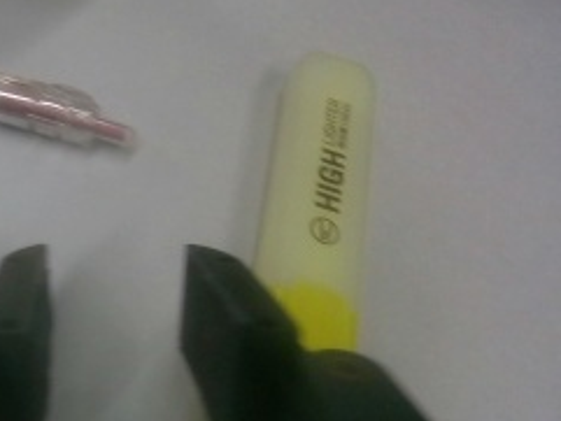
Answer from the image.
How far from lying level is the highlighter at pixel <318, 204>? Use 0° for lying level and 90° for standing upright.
1 deg
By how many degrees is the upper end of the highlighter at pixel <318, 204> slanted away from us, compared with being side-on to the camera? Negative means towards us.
37
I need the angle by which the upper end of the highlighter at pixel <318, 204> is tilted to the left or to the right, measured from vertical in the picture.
5 deg right
